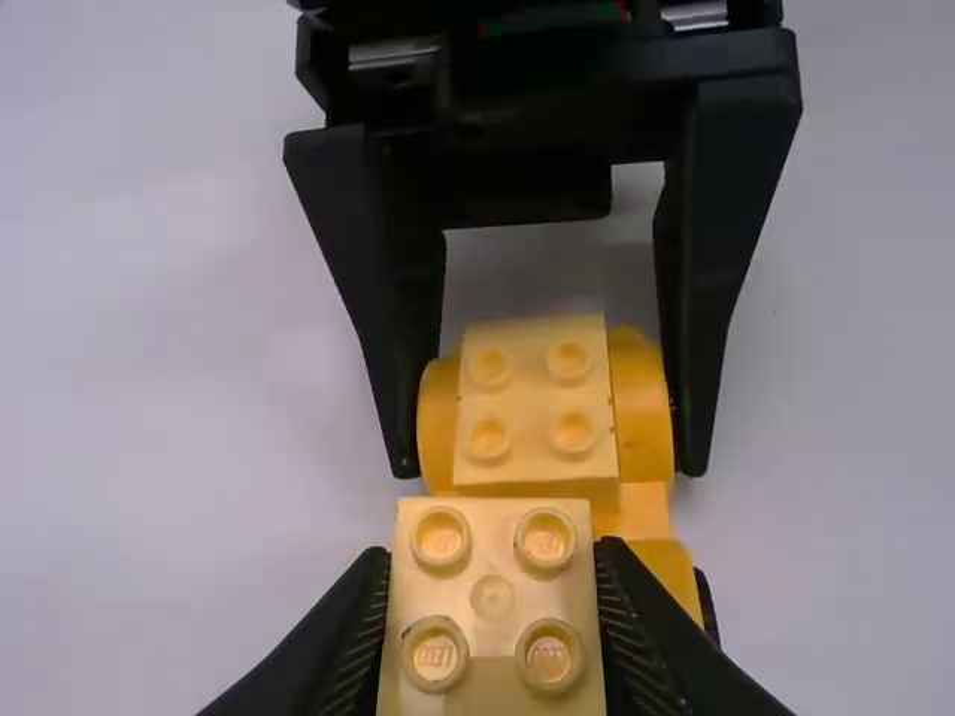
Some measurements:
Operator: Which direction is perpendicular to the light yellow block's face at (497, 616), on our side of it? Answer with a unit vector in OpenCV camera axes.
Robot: x=-0.03, y=-0.58, z=-0.81
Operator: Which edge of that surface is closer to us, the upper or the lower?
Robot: The lower edge.
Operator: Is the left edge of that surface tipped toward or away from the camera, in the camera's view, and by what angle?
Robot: 0 degrees.
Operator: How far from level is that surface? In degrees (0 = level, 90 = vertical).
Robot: 11 degrees.
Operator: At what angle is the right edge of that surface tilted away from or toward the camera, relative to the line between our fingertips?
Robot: 0 degrees.
